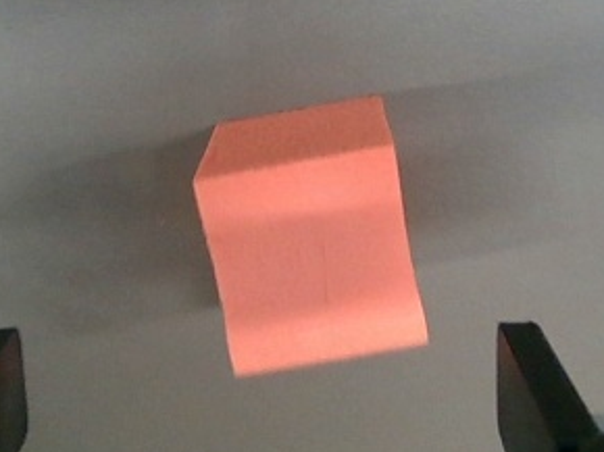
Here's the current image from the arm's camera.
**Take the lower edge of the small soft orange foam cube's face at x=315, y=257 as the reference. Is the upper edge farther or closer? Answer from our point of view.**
closer

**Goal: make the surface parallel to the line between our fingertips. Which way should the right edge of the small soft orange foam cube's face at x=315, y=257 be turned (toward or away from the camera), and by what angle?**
turn it 2° away from the camera

